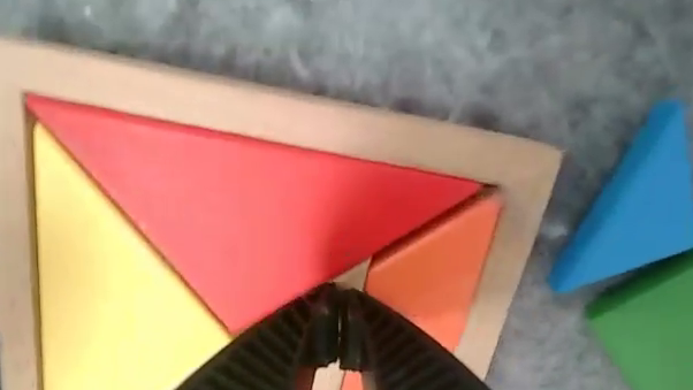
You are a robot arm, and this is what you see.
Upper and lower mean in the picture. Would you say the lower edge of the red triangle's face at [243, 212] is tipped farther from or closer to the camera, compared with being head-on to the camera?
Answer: farther
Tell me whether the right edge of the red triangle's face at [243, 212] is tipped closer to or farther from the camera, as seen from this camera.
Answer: closer
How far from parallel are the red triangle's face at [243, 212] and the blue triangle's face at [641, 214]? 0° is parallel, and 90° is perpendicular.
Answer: 0 degrees
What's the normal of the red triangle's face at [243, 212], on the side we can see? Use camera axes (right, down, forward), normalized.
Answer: (-0.08, 0.36, -0.93)
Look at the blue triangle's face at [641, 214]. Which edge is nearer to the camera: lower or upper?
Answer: upper
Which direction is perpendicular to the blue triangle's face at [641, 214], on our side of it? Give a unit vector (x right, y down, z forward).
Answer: (-0.08, 0.35, -0.93)
